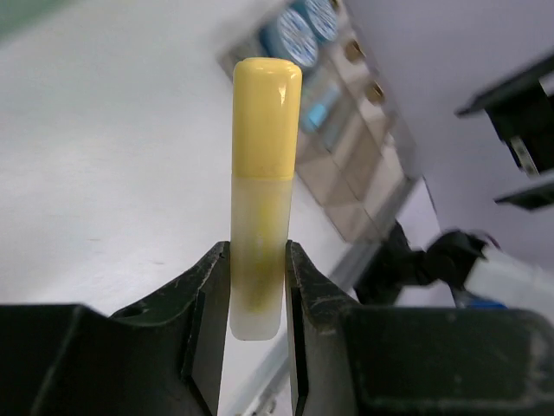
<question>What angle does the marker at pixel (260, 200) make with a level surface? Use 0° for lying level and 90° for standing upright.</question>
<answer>24 degrees</answer>
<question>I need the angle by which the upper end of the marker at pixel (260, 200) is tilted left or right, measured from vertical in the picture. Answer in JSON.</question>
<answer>{"direction": "right", "degrees": 2}</answer>
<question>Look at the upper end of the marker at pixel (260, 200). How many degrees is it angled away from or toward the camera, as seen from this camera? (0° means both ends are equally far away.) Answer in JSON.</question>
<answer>{"direction": "toward", "degrees": 24}</answer>
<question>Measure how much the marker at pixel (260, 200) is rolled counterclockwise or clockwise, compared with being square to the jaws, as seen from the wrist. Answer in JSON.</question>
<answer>{"direction": "clockwise", "degrees": 3}</answer>
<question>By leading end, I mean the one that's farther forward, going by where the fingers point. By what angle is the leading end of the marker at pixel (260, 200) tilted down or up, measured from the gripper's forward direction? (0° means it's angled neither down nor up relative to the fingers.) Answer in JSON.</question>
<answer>{"direction": "up", "degrees": 61}</answer>
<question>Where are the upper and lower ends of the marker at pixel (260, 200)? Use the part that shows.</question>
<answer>(266, 57) and (255, 340)</answer>
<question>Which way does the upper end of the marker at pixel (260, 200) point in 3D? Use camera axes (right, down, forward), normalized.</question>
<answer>[0.05, -0.93, -0.36]</answer>
